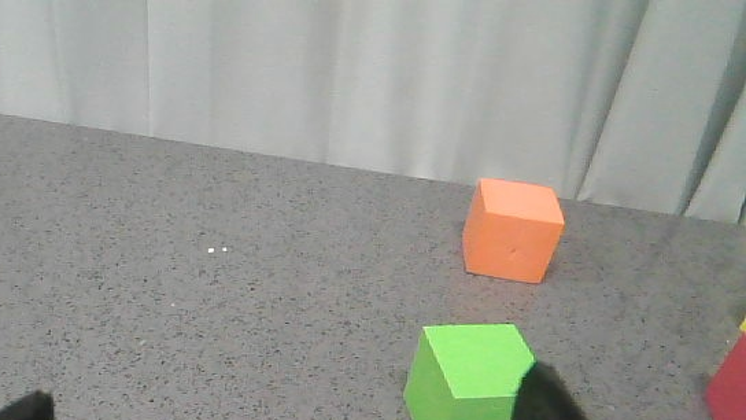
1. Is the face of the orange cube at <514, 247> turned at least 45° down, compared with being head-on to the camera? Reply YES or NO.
NO
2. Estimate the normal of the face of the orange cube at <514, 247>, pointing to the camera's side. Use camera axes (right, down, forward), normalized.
x=-0.09, y=0.51, z=-0.85
